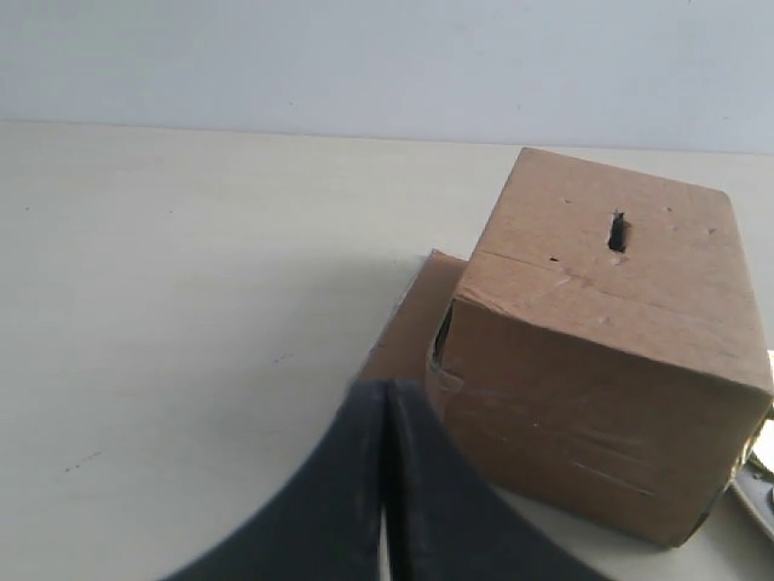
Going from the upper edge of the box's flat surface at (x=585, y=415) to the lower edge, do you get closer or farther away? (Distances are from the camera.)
Farther away.
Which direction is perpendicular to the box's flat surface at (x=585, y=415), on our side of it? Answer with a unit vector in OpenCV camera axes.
(-0.32, 0.53, -0.78)
